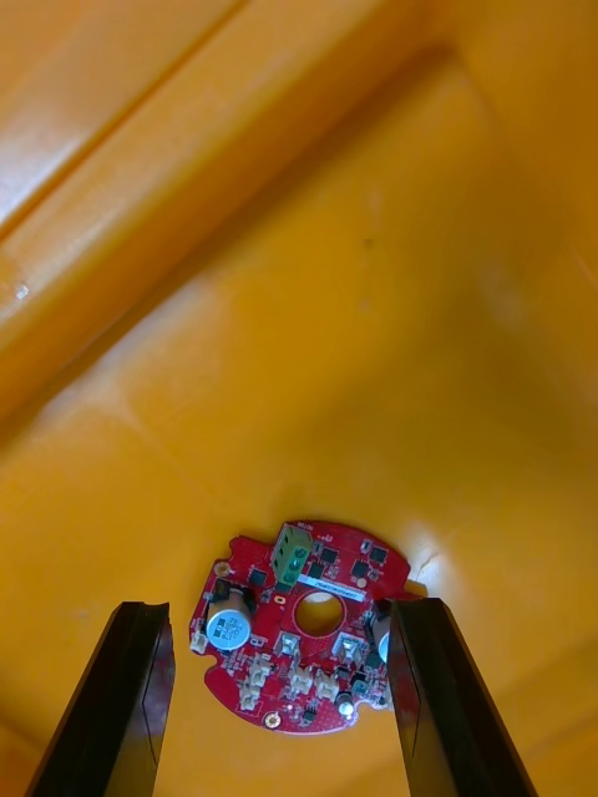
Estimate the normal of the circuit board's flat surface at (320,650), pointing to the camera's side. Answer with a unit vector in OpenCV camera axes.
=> (0.09, 0.14, -0.99)
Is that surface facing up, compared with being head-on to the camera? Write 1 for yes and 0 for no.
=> 0
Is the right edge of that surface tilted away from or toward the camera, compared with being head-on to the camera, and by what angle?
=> 9° away
